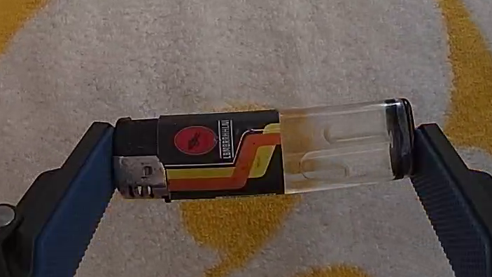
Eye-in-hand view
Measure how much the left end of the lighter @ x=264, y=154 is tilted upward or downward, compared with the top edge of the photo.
Down by 5°.
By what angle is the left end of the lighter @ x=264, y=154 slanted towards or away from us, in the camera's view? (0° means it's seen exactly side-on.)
Towards by 2°.
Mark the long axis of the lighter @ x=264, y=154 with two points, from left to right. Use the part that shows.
x=113, y=161 and x=415, y=135
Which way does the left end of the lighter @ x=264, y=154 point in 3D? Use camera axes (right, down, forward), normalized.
x=-1.00, y=0.08, z=0.00
